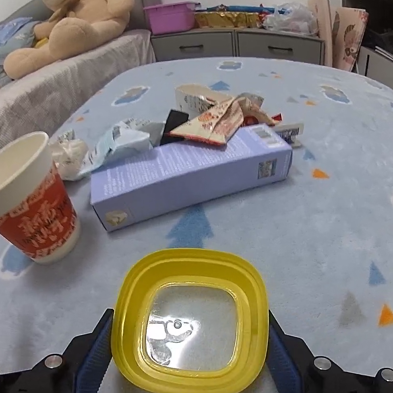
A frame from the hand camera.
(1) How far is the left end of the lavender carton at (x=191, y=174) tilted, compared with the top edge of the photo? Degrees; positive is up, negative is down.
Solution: -16
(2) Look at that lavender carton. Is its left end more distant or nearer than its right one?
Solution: nearer
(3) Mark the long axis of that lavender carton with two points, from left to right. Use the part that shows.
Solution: (x=92, y=207) and (x=292, y=150)
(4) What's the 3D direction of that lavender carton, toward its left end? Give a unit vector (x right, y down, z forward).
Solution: (-0.95, 0.29, -0.16)
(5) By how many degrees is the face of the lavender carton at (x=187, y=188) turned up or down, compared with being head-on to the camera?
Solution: 36° down
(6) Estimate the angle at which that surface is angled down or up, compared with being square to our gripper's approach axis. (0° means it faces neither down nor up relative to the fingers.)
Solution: 36° down
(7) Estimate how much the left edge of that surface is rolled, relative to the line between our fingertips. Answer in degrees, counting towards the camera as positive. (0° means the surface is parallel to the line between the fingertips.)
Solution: 16
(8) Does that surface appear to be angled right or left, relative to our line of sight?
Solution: right
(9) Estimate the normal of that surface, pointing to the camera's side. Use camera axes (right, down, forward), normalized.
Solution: (0.30, 0.59, -0.75)
